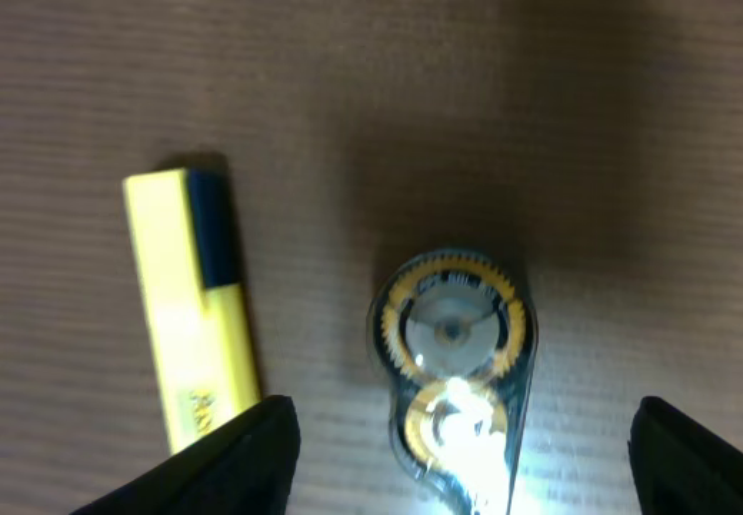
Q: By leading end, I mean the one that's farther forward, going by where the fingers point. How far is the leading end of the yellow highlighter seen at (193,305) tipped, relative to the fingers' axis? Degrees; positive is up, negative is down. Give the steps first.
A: Ends: upper (177,169); lower (210,442)
Axis, lower to upper (right, down, forward): [-0.08, -0.99, -0.08]
Fingers: [0.17, -0.44, 0.88]
Result: 69
